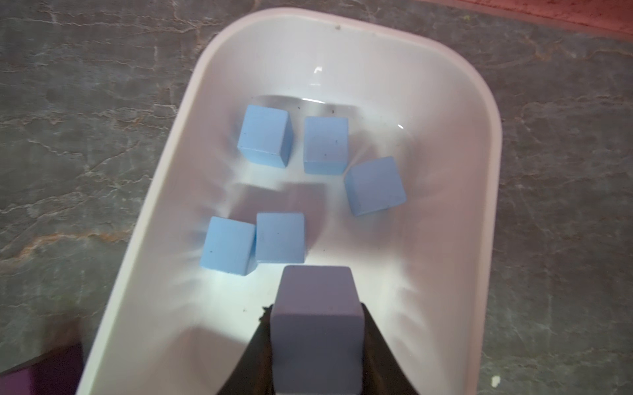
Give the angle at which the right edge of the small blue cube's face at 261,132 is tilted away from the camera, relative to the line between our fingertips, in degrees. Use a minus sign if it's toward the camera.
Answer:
-1
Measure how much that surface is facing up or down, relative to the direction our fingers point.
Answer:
37° up
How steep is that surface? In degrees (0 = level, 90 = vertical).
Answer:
2°
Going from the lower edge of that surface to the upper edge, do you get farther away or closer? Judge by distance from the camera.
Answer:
Farther away
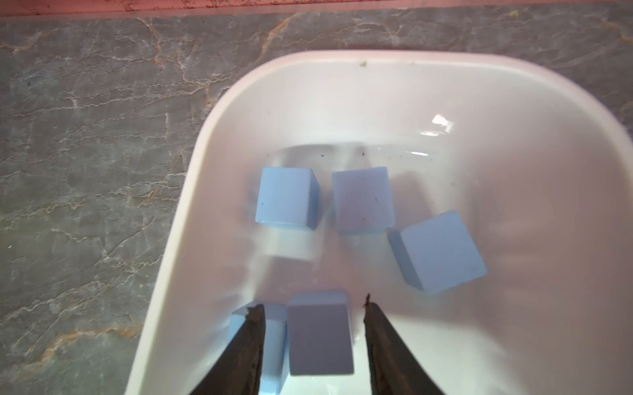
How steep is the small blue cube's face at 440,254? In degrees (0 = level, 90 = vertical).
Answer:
1°
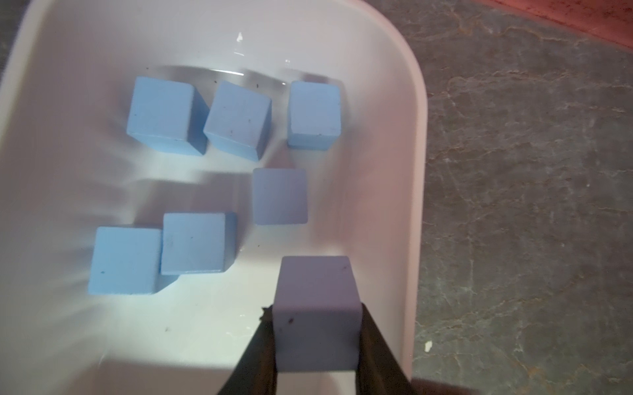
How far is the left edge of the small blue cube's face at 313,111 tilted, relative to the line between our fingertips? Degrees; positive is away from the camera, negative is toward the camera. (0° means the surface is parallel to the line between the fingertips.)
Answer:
-12
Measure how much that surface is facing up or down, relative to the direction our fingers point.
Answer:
32° up
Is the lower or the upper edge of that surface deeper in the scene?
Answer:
The upper edge
